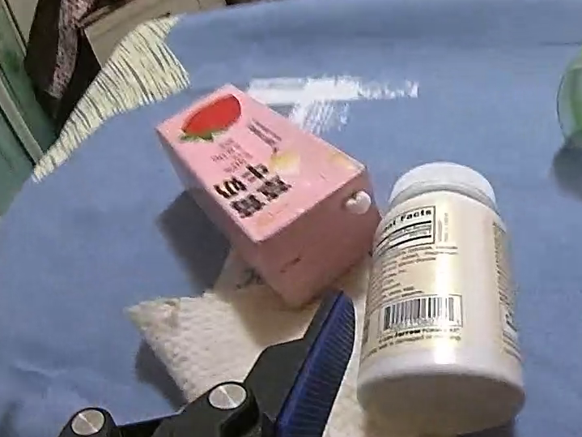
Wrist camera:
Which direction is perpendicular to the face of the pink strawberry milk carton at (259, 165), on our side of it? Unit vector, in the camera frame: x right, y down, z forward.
[-0.29, -0.71, -0.64]

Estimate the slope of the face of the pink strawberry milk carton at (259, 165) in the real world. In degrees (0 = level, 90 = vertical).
5 degrees

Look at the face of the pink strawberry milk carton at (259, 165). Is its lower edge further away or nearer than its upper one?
nearer

